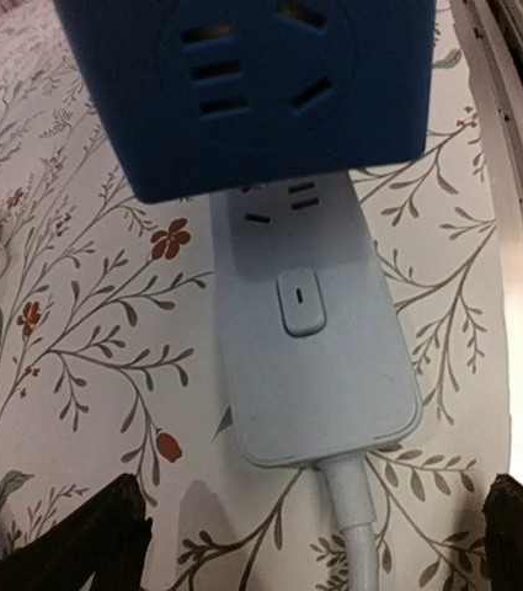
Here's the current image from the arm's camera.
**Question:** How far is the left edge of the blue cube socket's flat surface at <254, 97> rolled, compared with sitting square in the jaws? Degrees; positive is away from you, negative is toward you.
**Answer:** -7

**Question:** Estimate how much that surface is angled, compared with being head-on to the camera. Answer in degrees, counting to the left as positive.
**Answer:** -1

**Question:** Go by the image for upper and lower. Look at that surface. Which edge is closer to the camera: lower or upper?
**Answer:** The upper edge

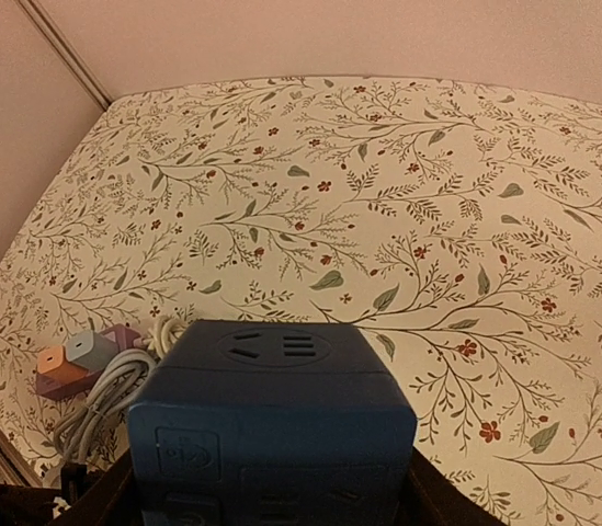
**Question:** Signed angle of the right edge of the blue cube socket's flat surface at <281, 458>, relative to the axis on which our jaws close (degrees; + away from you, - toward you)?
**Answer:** -1

